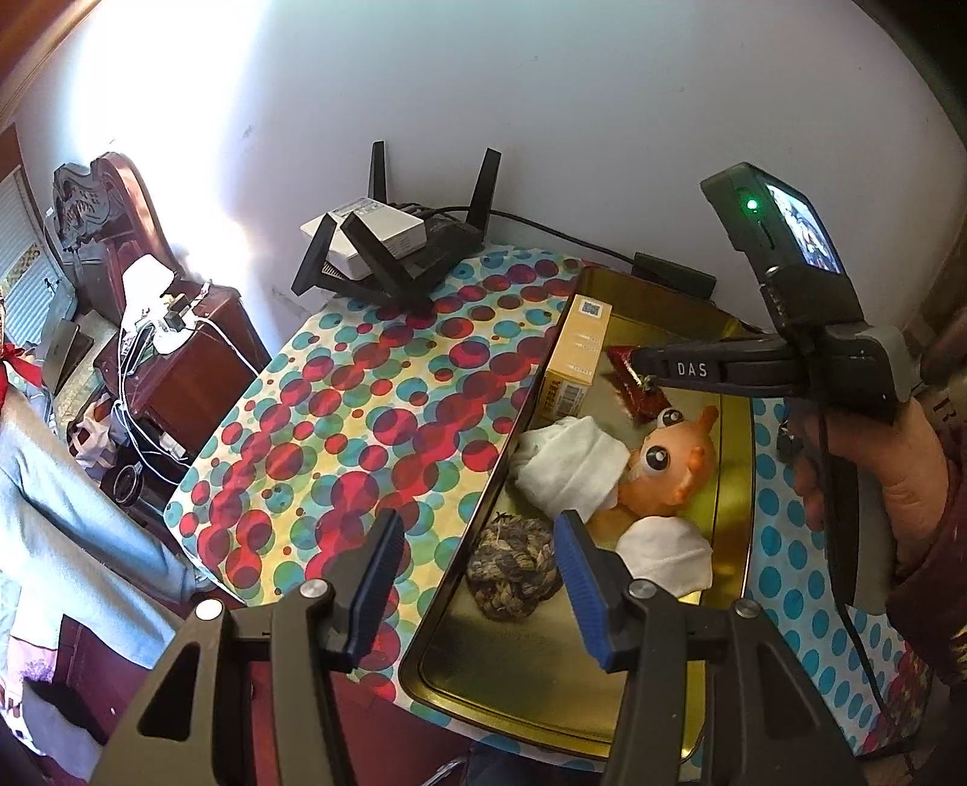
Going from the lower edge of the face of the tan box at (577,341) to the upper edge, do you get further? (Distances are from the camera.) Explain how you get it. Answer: Normal (right, down, forward): x=0.02, y=-0.59, z=-0.81
Result: Yes.
